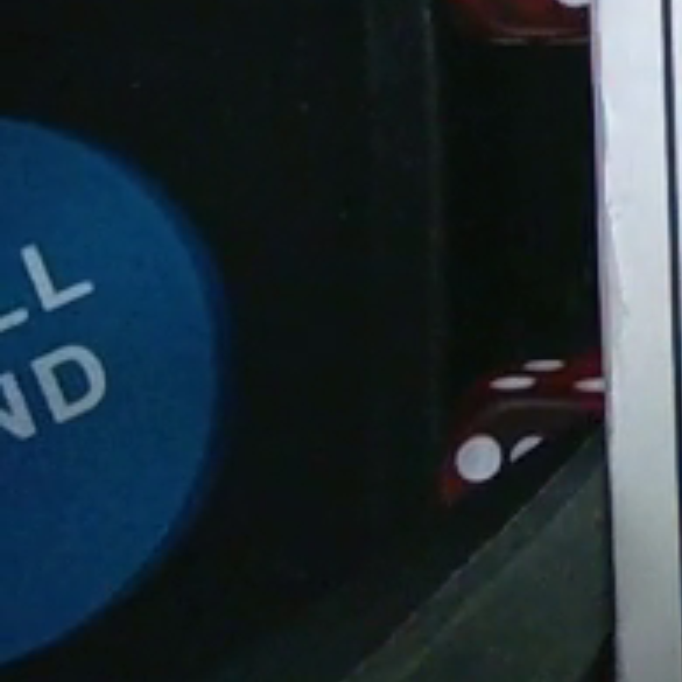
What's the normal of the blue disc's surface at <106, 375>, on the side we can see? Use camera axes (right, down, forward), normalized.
x=-0.39, y=0.16, z=-0.91
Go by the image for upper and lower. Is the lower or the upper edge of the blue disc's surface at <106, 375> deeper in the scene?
The lower edge.
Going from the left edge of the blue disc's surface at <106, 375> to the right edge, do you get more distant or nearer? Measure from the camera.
Nearer.
